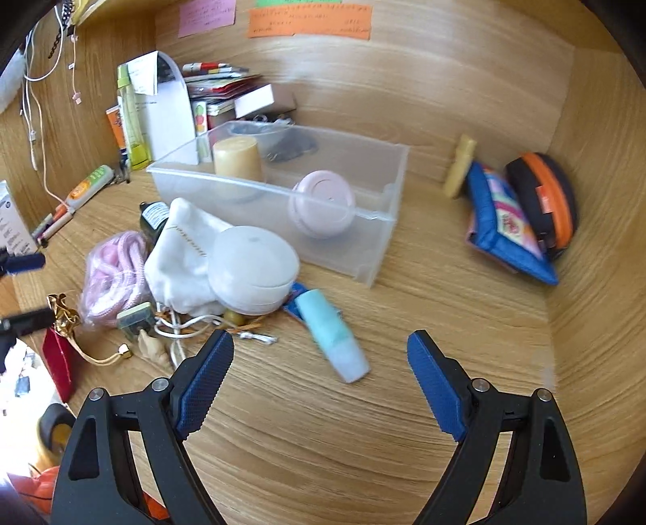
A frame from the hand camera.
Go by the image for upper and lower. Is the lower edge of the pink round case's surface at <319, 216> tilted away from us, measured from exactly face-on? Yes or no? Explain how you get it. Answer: Normal (right, down, forward): [-0.37, 0.73, -0.57]
Result: yes
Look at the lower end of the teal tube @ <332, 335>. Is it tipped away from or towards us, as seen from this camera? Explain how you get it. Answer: Ends: lower <359, 378>; upper <305, 291>
Axis, upper to lower (right, down, forward): [0.51, 0.76, -0.40]
Result: towards us
